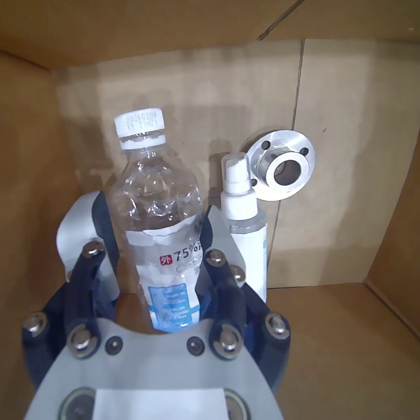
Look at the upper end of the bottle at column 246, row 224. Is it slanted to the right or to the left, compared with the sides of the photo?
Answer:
left
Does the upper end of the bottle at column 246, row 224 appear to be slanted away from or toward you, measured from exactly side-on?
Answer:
toward
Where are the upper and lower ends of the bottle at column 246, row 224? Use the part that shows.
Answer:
column 228, row 154 and column 263, row 301
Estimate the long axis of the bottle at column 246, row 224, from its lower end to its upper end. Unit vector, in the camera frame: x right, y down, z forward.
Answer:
(-0.26, -0.91, -0.31)
